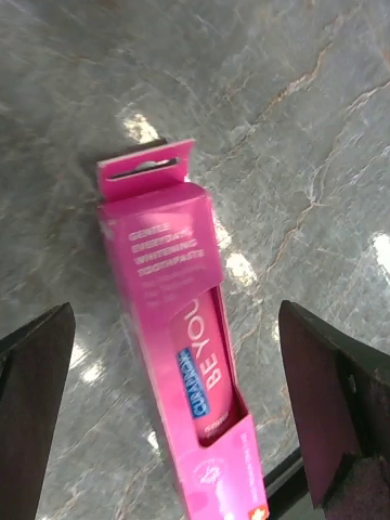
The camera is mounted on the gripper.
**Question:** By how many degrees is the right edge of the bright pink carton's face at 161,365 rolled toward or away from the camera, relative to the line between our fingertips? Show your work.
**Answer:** Normal (right, down, forward): (0.34, 0.24, -0.91)
Line between the fingertips: (1.00, -0.01, 0.03)
Result: away from the camera by 18°

